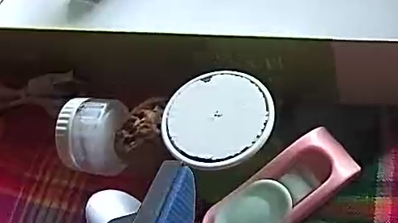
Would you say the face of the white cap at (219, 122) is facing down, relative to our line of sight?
no

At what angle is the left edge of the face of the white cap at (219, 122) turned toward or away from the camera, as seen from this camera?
away by 17 deg

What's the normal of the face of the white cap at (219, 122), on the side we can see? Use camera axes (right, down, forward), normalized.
[-0.27, -0.55, -0.79]

